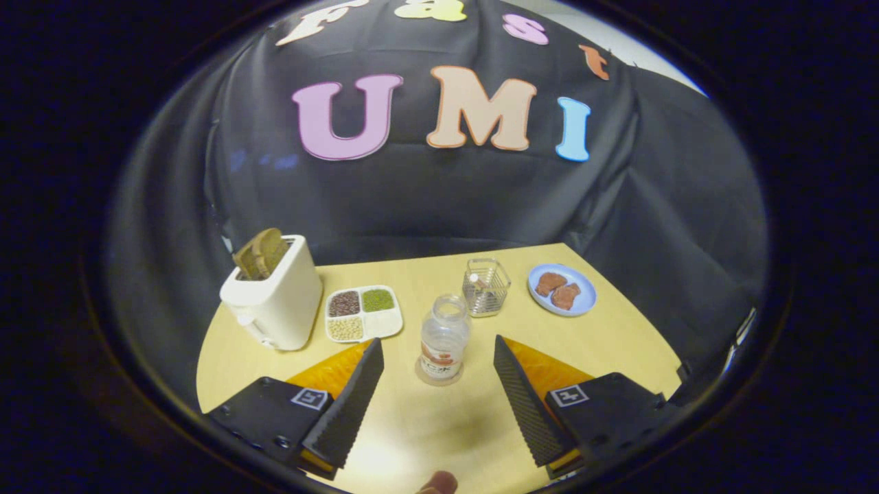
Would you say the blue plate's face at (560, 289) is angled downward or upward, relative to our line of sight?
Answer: up
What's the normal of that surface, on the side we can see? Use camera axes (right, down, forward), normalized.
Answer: (0.07, -0.83, -0.56)
